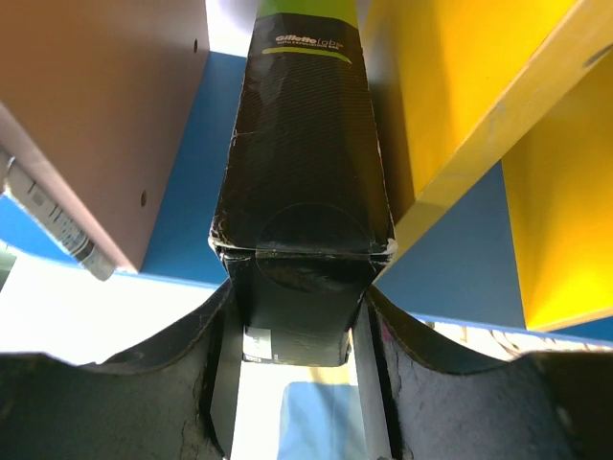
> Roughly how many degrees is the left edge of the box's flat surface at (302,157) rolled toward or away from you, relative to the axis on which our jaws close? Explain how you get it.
Normal (right, down, forward): [0.05, -0.49, -0.87]
Line between the fingertips: [1.00, -0.01, 0.01]
Result: 3° toward me
